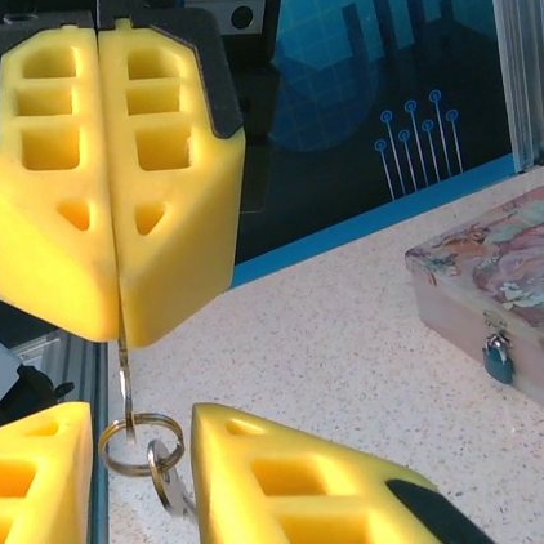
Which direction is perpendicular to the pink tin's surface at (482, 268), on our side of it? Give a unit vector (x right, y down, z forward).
[-0.27, -0.80, -0.54]

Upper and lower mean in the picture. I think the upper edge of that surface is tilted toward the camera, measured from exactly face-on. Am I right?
No.

